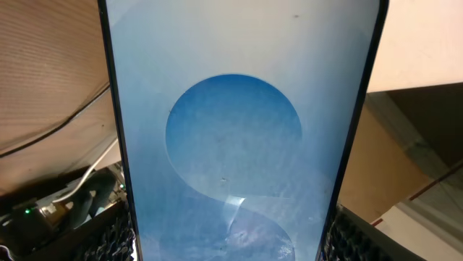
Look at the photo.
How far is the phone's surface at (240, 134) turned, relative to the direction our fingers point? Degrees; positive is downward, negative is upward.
-6

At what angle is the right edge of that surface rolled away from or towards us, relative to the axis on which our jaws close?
0 degrees

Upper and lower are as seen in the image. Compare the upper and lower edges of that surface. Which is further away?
The lower edge

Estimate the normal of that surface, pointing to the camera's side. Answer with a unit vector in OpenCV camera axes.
(-0.01, 0.34, -0.94)

